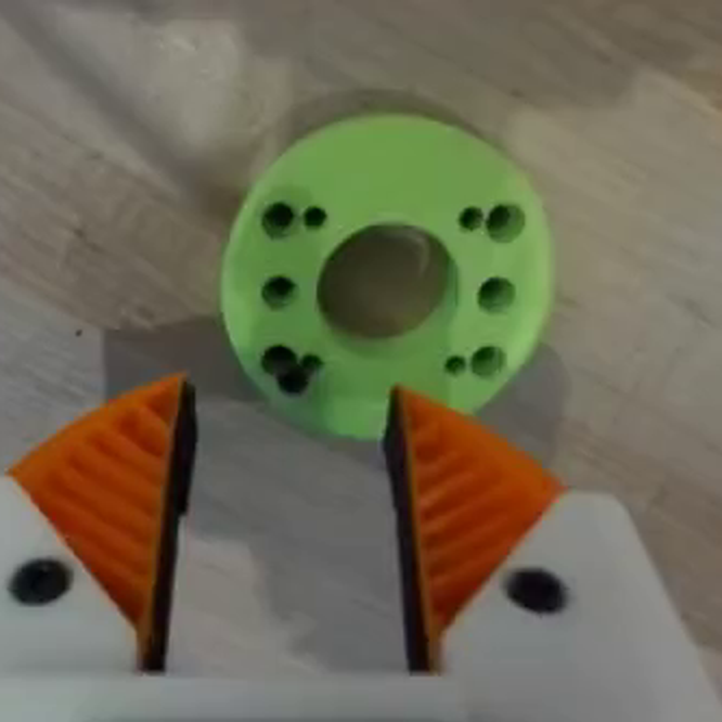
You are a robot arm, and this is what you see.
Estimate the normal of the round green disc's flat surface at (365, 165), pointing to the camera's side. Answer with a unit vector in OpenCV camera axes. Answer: [0.09, 0.35, -0.93]
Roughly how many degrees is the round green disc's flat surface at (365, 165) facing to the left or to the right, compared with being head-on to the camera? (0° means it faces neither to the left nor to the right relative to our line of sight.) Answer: 6° right
